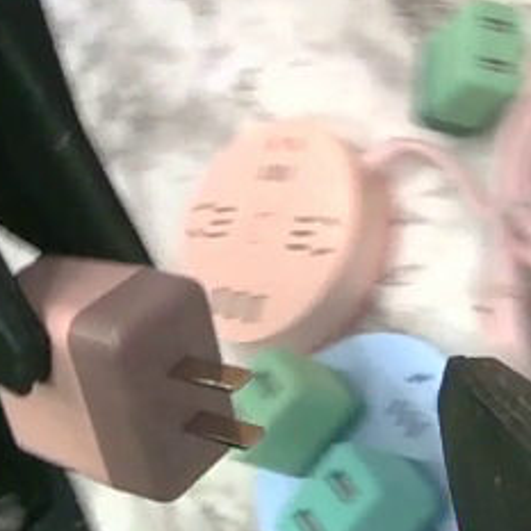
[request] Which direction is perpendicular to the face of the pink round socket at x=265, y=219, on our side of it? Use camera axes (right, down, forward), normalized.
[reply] x=-0.65, y=-0.30, z=-0.70
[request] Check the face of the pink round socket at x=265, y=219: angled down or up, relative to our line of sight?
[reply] up
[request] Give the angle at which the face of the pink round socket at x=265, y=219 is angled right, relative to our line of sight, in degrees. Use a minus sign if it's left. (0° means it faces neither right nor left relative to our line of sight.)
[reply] -44
